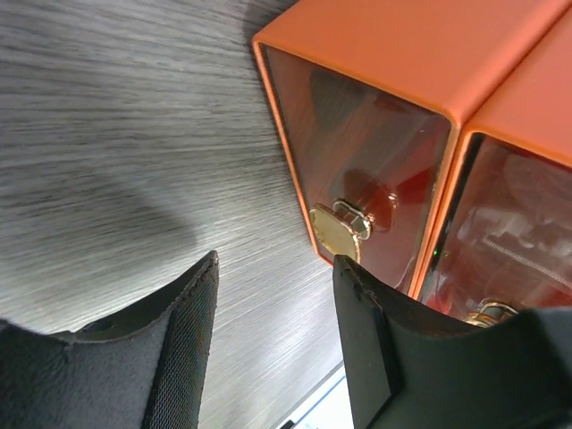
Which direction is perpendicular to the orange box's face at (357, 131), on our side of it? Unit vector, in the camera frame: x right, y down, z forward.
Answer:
x=-0.71, y=0.65, z=-0.26
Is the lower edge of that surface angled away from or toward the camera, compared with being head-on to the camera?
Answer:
Away.
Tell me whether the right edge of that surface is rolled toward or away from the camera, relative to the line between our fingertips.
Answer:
Toward.
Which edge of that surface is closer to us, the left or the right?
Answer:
Right.
